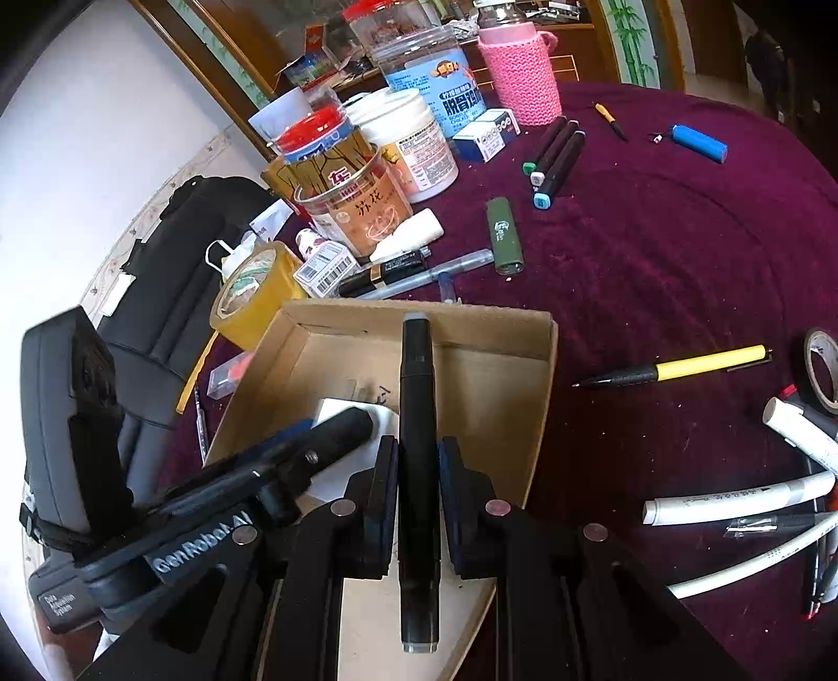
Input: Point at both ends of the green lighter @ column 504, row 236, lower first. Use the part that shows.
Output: column 510, row 275 and column 496, row 197
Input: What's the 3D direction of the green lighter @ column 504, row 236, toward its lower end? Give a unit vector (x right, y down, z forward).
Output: x=-0.06, y=0.86, z=-0.50
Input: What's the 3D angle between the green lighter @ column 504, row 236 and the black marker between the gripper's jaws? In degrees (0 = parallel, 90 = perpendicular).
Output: 9 degrees
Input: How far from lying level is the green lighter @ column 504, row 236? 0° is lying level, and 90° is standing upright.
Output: 2 degrees
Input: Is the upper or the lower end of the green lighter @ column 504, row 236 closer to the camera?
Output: The lower end
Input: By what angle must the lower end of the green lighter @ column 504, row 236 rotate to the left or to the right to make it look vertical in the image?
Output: Turn it 10 degrees to the left
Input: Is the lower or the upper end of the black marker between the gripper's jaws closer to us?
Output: The lower end
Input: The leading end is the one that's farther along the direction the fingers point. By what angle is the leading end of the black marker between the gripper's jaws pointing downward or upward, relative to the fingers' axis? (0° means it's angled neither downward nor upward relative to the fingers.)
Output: 41 degrees upward
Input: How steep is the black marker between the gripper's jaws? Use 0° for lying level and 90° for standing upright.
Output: 3 degrees
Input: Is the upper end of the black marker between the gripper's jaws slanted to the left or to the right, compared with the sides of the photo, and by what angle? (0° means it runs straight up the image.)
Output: 1 degree to the left
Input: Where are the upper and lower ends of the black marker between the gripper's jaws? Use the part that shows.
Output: column 416, row 314 and column 419, row 653
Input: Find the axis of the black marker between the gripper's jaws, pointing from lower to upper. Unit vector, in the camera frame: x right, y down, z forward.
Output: x=-0.01, y=-0.79, z=0.61
